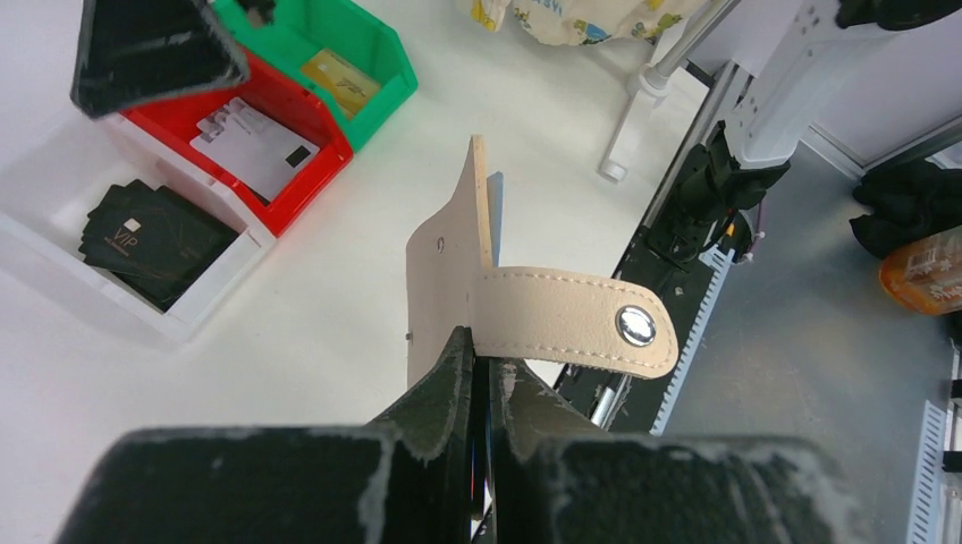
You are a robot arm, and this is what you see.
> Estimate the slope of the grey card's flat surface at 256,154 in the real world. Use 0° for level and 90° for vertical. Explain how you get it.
Normal (right, down, forward): [0.26, -0.35, -0.90]
Up: [0.27, -0.33, -0.90]
Result: 1°
